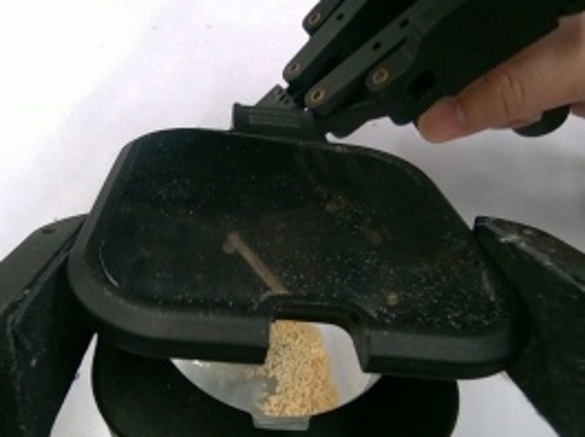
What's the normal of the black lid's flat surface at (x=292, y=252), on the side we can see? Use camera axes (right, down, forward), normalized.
(0.18, -0.75, -0.63)
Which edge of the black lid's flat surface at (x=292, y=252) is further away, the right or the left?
Right
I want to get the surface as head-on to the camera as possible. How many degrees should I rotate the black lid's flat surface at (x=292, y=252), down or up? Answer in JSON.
{"turn": "down", "degrees": 46}
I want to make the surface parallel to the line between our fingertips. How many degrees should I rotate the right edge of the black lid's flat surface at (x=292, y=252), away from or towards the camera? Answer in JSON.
{"turn": "towards", "degrees": 6}
